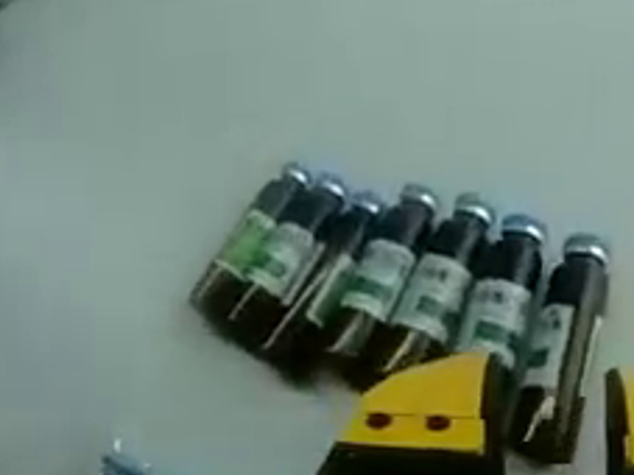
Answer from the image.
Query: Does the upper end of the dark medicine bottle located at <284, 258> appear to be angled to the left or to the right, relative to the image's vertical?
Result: right
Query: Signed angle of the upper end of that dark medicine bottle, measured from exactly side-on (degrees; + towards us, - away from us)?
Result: -17
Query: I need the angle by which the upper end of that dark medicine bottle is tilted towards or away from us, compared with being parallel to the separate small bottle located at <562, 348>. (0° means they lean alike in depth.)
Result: 1° towards
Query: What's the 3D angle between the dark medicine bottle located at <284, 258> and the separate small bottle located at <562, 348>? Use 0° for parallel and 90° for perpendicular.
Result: 2°
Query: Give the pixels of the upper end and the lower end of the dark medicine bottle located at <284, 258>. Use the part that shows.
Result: <331, 174> and <240, 343>
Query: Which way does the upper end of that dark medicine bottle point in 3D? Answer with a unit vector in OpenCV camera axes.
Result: x=0.46, y=-0.82, z=0.34
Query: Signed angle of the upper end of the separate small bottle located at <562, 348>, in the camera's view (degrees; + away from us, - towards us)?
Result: 20
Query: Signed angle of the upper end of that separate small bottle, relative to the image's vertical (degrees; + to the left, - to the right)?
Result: -13
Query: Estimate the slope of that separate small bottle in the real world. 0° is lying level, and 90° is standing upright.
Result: 0°
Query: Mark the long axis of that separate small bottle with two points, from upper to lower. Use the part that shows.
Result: <588, 234> and <535, 461>
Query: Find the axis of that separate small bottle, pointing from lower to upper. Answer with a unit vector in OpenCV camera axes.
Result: x=0.44, y=-0.83, z=0.36
